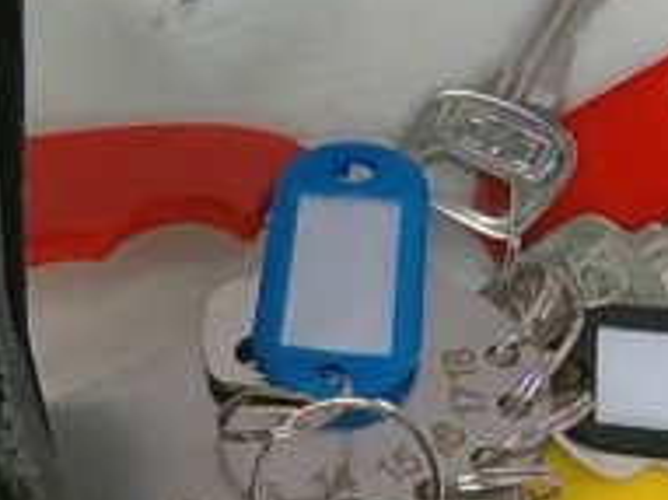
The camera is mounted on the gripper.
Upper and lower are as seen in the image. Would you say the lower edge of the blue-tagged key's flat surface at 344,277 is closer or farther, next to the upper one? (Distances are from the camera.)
Closer
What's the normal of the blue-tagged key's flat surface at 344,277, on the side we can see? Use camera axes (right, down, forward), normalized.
x=0.10, y=-0.52, z=-0.85
